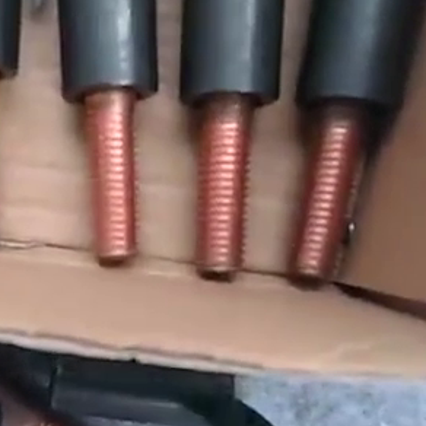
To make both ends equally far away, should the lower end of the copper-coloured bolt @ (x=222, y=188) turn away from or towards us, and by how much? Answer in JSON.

{"turn": "towards", "degrees": 1}

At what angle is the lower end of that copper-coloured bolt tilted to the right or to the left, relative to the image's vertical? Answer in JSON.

{"direction": "left", "degrees": 2}

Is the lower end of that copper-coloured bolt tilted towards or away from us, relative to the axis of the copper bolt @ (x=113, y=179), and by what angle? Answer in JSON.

{"direction": "none", "degrees": 0}

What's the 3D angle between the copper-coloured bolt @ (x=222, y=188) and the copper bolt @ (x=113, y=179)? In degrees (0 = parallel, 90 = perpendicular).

3°

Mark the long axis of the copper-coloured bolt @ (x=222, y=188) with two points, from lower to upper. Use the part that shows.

(x=218, y=279) and (x=226, y=94)

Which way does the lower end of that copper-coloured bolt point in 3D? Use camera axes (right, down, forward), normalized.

(-0.03, 1.00, 0.06)

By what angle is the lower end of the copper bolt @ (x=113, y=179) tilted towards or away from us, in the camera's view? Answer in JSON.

{"direction": "none", "degrees": 0}

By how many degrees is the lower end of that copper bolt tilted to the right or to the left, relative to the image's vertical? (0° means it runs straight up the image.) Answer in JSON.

{"direction": "right", "degrees": 3}

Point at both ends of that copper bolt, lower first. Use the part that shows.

(x=117, y=264) and (x=109, y=89)

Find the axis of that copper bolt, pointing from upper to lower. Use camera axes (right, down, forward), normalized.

(0.03, 1.00, 0.06)

